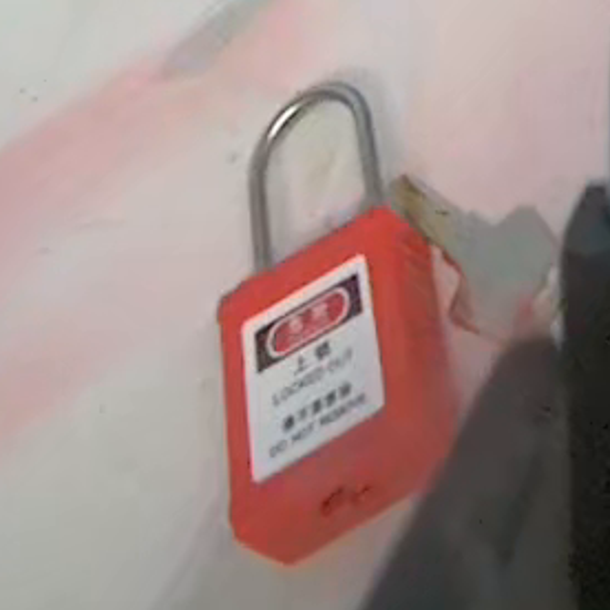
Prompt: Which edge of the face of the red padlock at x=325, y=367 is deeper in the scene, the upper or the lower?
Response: upper

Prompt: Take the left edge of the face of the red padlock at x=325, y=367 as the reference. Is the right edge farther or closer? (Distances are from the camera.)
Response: closer

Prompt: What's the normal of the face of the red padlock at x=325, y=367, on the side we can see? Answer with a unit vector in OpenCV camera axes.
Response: [-0.52, -0.39, -0.76]

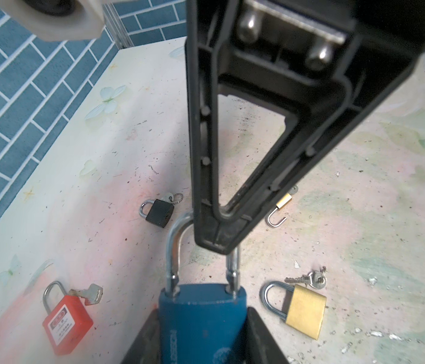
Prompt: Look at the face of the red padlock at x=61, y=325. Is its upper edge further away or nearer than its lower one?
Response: further away

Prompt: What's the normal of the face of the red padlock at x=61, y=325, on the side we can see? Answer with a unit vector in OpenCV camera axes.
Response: [-0.24, -0.54, -0.81]

